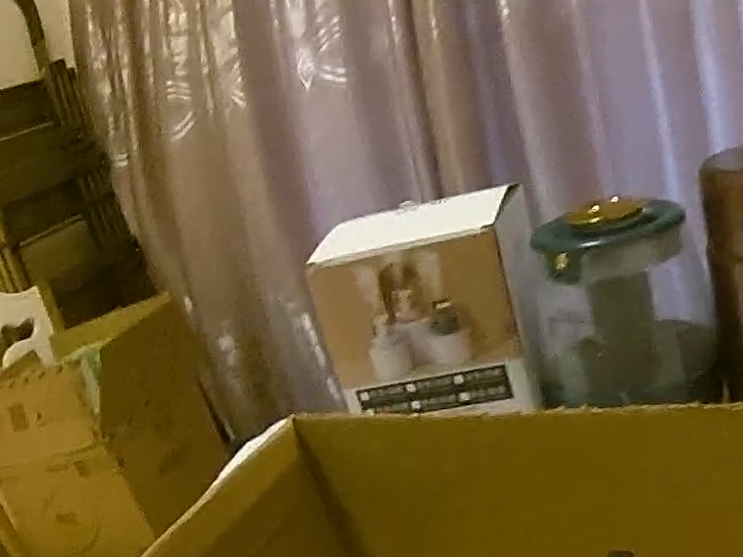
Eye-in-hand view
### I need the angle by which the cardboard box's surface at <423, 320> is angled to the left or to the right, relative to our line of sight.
15° to the left

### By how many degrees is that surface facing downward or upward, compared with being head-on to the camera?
21° downward

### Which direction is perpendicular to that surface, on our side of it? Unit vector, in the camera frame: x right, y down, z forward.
(-0.30, 0.30, -0.90)

